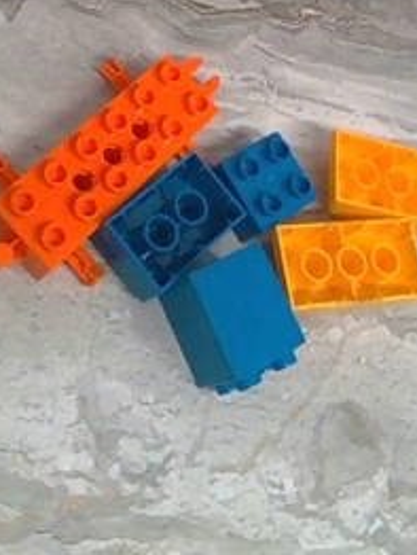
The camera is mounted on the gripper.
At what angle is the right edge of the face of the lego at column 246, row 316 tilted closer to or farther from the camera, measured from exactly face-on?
farther from the camera by 26 degrees
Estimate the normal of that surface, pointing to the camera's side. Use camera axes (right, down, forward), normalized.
x=0.40, y=-0.17, z=-0.90
